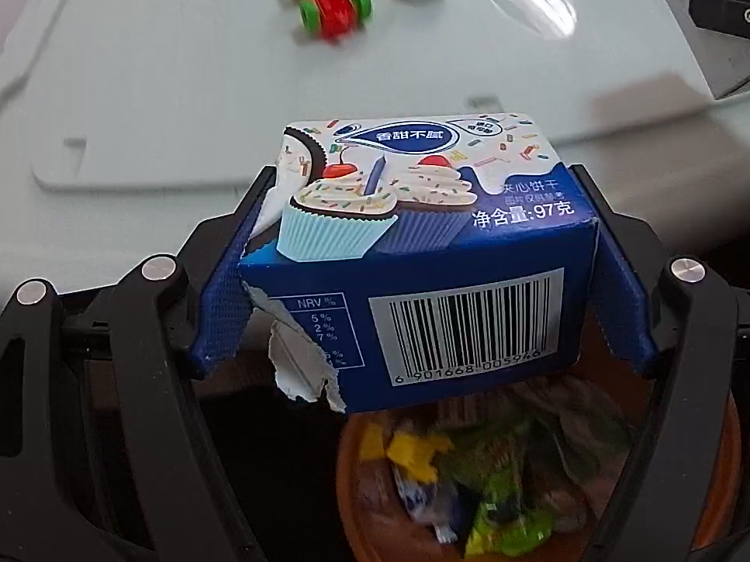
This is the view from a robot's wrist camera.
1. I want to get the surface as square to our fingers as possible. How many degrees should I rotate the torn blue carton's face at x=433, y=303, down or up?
turn it down by 5 deg
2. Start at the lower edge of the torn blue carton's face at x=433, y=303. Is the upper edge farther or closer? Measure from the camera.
closer
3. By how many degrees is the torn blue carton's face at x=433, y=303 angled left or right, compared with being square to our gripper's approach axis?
right by 6 deg
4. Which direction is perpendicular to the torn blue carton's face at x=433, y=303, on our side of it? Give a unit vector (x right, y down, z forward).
x=0.01, y=0.59, z=-0.81
